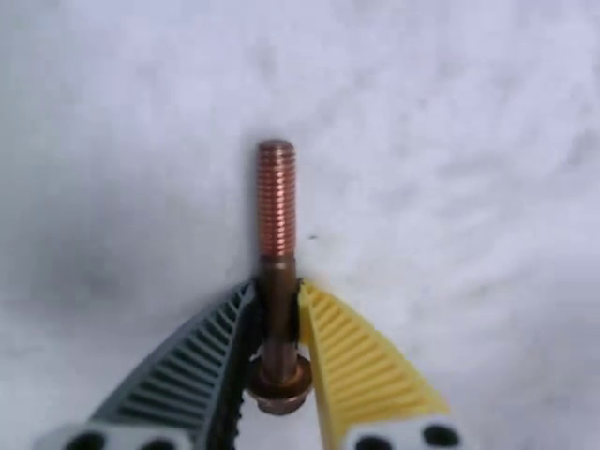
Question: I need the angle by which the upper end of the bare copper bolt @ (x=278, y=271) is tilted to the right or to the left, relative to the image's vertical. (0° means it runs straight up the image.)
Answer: 2° left

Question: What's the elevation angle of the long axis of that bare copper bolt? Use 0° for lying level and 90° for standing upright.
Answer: 8°

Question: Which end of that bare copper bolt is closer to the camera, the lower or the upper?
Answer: upper

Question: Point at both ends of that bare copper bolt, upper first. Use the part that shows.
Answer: (x=274, y=140) and (x=282, y=414)

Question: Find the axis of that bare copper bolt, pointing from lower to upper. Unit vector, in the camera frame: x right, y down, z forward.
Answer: [-0.01, -0.94, -0.34]

